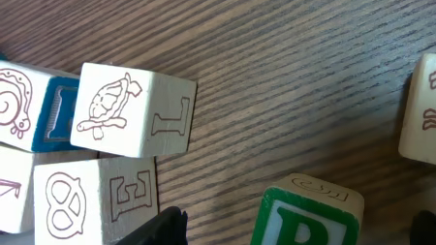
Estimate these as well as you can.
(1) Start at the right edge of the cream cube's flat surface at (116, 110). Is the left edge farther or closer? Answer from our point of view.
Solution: Farther.
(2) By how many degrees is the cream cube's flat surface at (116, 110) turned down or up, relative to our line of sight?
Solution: Up by 5 degrees.
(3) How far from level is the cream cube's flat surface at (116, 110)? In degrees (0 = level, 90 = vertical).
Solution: 1 degree.
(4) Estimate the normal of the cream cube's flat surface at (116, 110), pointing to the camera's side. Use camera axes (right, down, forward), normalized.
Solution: (-0.46, -0.03, -0.89)
